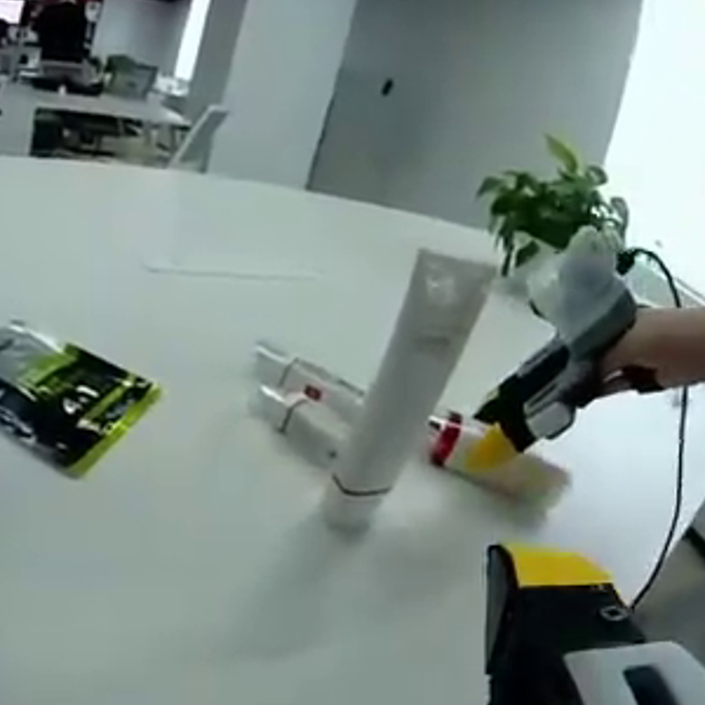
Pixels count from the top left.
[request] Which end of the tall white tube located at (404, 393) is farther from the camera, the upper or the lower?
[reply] The lower end.
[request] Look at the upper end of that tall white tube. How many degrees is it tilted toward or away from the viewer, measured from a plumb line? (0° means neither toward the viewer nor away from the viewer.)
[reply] Away from the viewer by 1°.
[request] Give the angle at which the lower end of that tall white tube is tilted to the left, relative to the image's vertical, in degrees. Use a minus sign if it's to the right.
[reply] 24
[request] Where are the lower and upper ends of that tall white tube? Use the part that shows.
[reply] (337, 529) and (461, 252)
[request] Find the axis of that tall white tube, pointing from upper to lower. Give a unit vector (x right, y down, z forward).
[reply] (-0.32, 0.85, 0.41)
